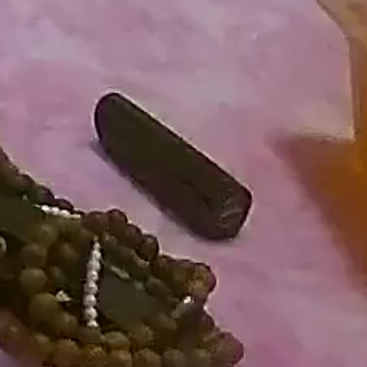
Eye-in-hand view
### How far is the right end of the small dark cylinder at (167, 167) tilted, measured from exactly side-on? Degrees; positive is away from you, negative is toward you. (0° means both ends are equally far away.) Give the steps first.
Ends: right (240, 231); left (93, 105)
Axis, left to right (right, down, forward): x=0.62, y=0.53, z=-0.58
Result: -37

